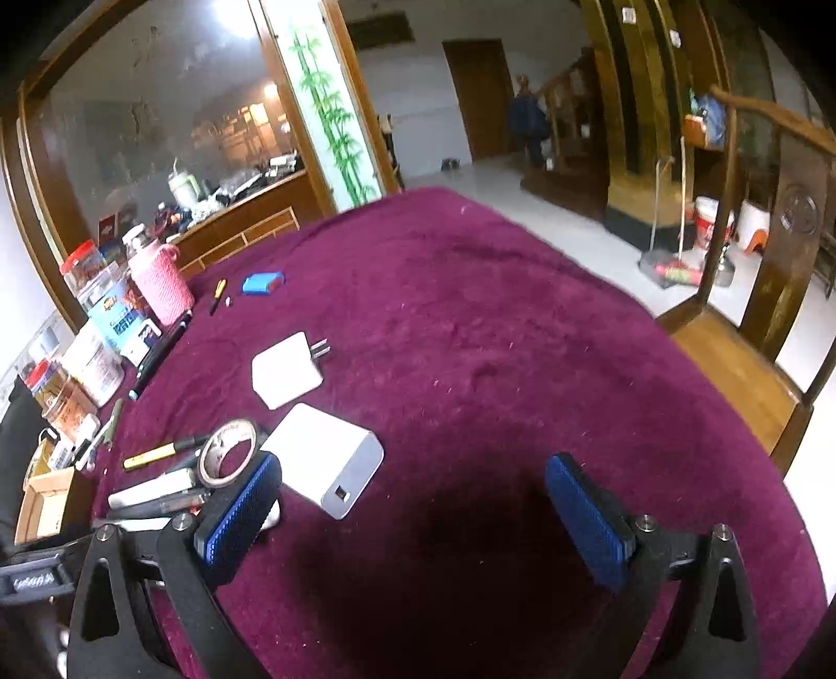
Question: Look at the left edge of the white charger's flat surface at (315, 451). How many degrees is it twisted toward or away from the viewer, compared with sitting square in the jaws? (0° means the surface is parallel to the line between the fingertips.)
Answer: away by 15 deg

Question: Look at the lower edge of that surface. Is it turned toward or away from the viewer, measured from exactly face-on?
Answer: toward

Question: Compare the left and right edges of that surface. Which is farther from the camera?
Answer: left

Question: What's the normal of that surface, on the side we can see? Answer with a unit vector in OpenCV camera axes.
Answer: [-0.25, -0.72, -0.64]

